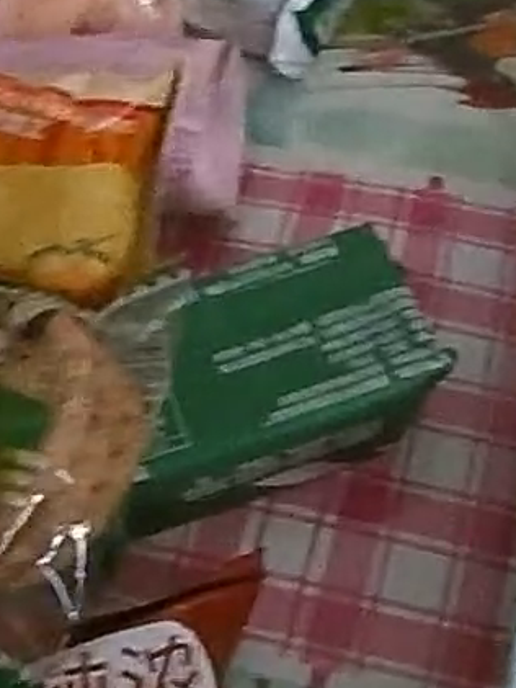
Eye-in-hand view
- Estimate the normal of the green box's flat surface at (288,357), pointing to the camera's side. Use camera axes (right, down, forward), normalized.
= x=-0.11, y=-0.60, z=-0.79
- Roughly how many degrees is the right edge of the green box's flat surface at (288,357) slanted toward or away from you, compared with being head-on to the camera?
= toward by 6 degrees
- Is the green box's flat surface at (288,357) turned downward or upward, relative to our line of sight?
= up
